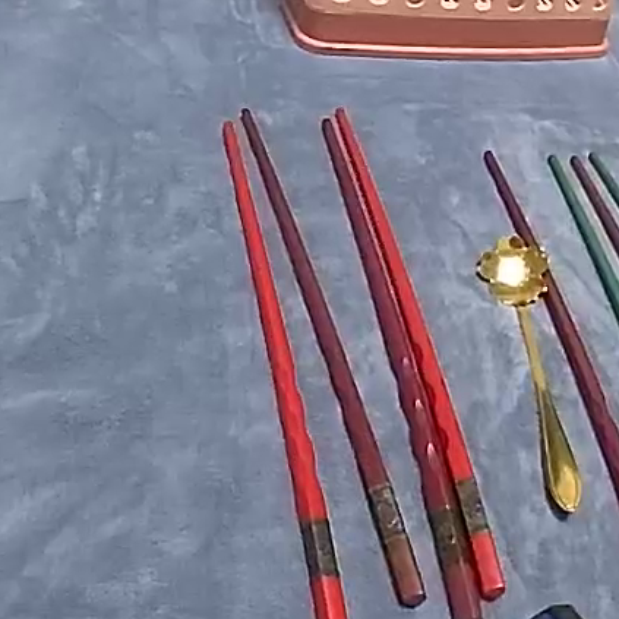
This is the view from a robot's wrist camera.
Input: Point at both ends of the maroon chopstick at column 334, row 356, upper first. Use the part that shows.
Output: column 244, row 109 and column 414, row 606
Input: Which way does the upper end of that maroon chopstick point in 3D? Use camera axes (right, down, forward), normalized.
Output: x=-0.25, y=-0.73, z=0.64
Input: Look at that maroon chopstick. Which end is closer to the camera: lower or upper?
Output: Lower
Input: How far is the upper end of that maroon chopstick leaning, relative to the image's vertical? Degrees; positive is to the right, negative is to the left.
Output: -19
